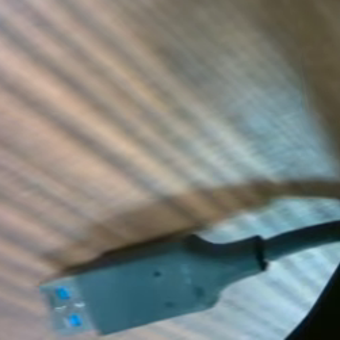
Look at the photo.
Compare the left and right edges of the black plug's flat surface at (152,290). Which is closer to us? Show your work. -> Normal (right, down, forward): (-0.39, 0.51, -0.77)
Result: the right edge
